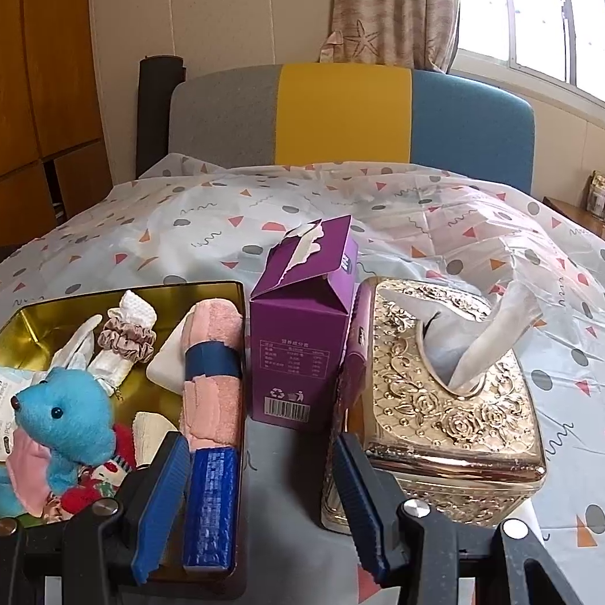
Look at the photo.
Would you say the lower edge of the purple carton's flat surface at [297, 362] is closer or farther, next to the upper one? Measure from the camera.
farther

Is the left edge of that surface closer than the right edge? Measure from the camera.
no

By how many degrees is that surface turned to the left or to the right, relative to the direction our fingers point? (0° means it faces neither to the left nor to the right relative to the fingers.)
left by 16°

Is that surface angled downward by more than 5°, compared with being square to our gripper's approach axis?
yes

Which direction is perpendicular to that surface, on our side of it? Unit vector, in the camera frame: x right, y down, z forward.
(-0.15, 0.53, -0.83)

